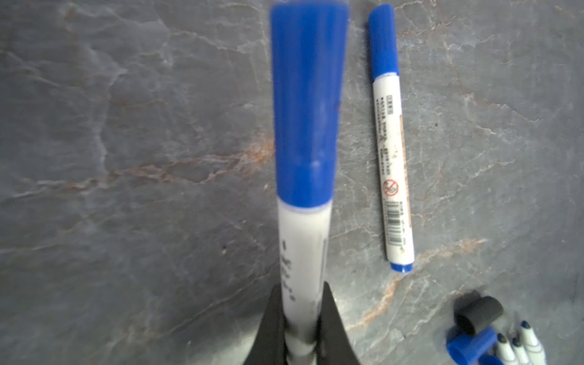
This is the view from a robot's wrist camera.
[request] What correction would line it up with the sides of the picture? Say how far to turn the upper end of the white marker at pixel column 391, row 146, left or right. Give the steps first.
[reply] Ends: upper column 381, row 5; lower column 400, row 272
Result: Turn it right by 4 degrees.
